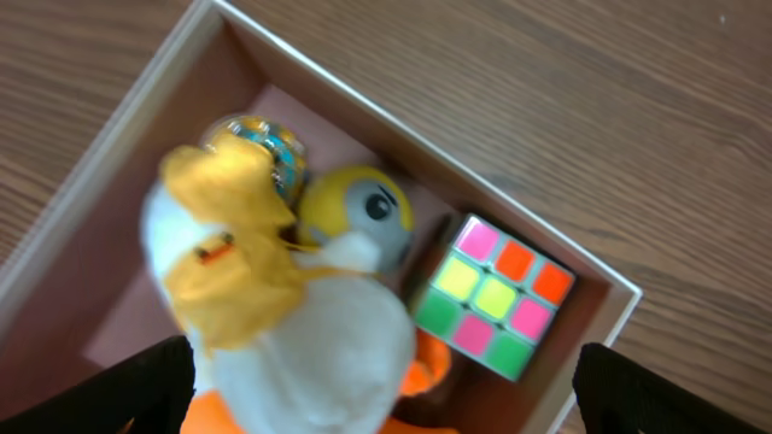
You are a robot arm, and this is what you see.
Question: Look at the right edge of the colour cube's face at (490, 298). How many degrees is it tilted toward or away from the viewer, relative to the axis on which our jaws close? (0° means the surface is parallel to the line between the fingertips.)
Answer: away from the viewer by 1 degree

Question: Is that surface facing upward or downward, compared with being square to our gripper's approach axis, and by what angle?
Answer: upward by 27 degrees

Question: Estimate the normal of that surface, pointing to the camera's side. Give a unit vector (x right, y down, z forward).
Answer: x=0.01, y=-0.01, z=-1.00

